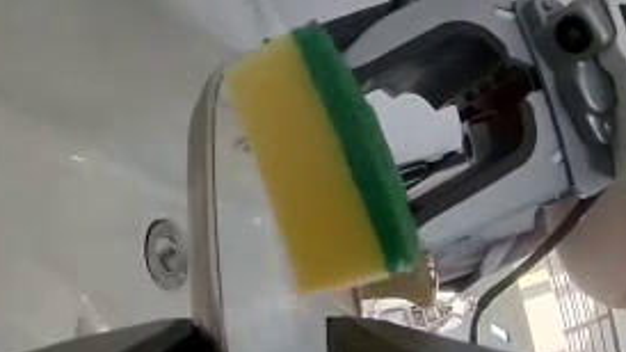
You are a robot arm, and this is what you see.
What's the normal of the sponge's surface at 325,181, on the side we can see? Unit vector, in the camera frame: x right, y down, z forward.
(-0.16, 0.00, -0.99)
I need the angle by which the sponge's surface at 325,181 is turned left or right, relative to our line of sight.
7° left
